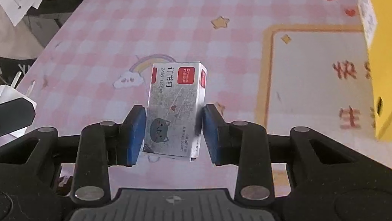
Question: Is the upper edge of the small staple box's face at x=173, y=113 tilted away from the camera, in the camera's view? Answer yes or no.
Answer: Yes

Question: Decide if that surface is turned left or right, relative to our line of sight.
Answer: Left

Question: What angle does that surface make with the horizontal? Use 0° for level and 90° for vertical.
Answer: 21 degrees

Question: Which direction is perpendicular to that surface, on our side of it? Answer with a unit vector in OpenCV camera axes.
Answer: (-0.29, -0.20, -0.94)

